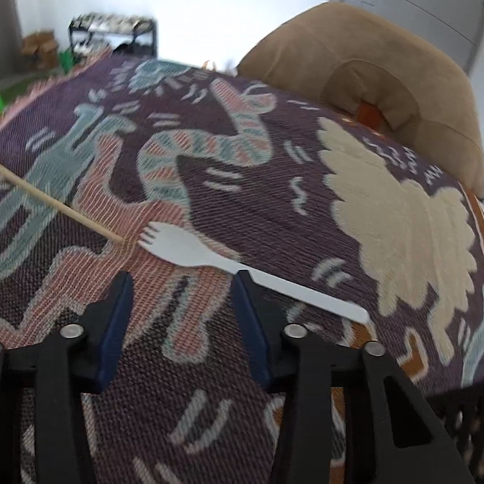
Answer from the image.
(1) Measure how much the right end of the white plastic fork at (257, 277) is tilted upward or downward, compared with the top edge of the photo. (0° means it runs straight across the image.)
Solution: Downward by 21°
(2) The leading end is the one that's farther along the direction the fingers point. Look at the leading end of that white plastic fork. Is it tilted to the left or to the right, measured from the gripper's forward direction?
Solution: To the left
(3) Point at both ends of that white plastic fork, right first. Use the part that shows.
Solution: (371, 317) and (142, 231)
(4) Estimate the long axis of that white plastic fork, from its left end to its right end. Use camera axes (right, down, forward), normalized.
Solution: (0.93, 0.36, 0.07)
